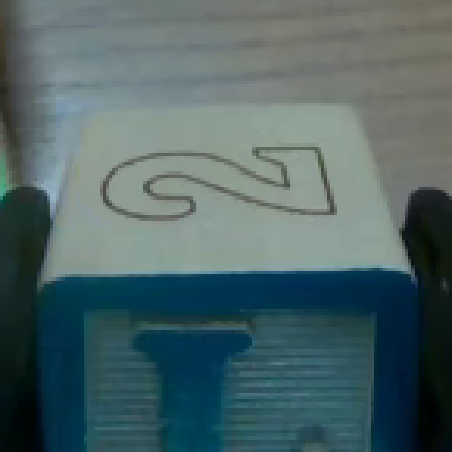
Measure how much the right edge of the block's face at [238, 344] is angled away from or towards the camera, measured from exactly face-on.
5° away
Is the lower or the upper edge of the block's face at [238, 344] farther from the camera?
lower
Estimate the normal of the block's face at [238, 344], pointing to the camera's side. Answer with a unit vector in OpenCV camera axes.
x=0.06, y=0.42, z=-0.90
